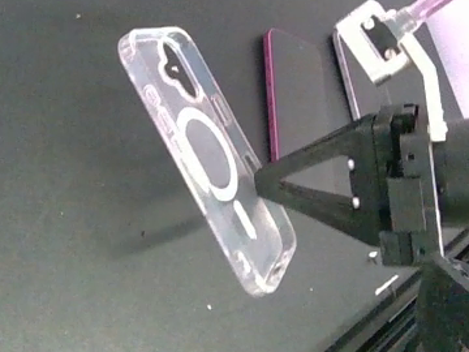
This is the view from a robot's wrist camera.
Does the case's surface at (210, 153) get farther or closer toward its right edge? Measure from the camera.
Farther.
